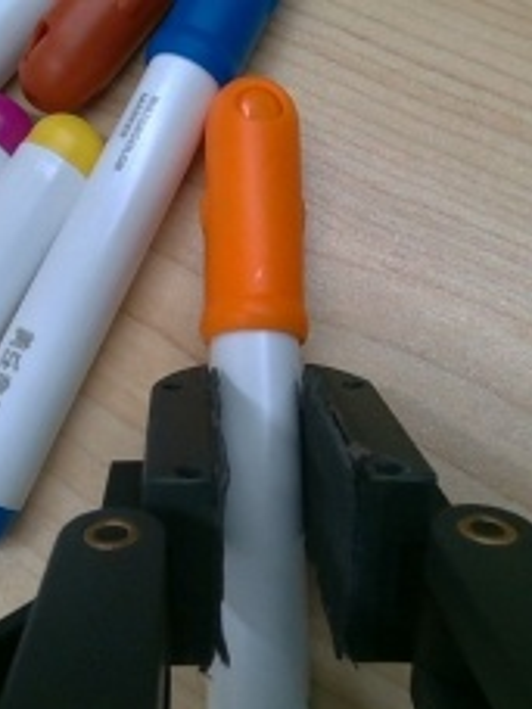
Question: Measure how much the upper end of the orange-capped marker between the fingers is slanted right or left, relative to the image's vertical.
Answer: 1° left

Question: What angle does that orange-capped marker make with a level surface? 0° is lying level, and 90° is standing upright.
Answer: 4°

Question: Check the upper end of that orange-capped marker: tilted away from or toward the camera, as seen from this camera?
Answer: away

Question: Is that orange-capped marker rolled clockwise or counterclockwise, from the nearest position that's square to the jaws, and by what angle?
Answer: 0°

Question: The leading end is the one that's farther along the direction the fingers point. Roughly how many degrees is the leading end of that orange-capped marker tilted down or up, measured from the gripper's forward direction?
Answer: 62° up

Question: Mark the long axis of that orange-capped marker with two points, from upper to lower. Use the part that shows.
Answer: x=250, y=78 and x=254, y=341

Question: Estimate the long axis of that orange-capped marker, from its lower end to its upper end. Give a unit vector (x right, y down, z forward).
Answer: [-0.02, -0.98, 0.21]

